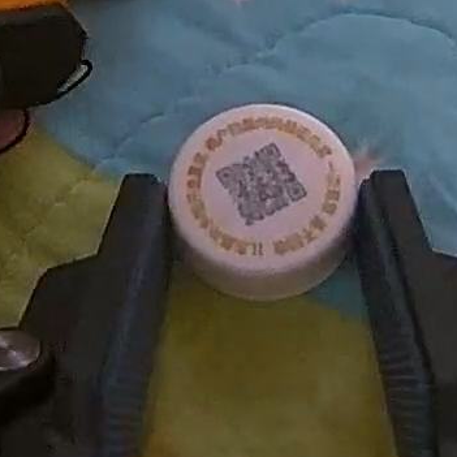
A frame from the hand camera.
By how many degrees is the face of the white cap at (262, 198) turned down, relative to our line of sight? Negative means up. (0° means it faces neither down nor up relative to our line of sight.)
-21
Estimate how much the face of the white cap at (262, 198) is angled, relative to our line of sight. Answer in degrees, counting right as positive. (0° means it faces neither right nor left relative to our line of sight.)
-3
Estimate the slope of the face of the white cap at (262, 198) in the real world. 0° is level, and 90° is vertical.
1°
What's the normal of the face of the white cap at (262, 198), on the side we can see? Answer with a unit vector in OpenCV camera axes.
(-0.09, -0.33, -0.94)
